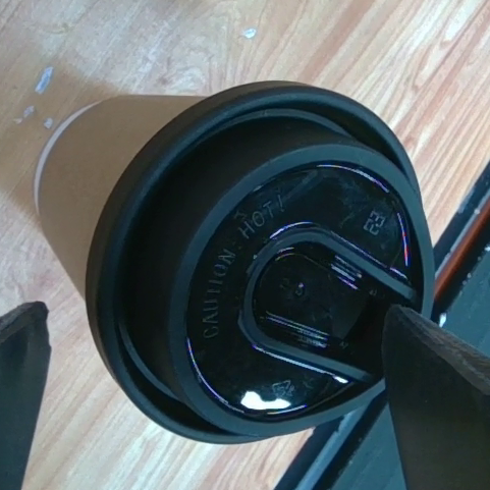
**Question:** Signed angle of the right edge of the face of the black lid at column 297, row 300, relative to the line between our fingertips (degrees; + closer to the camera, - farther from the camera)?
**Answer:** -26

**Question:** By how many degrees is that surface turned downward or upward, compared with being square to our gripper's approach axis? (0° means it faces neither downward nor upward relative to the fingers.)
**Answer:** 34 deg upward.

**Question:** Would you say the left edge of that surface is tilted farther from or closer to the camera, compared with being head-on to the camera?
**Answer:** Closer to the camera.

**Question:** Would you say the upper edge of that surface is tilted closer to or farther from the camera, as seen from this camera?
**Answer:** Closer to the camera.

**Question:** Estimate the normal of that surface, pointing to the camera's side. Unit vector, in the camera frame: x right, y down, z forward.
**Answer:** [0.47, 0.26, -0.84]

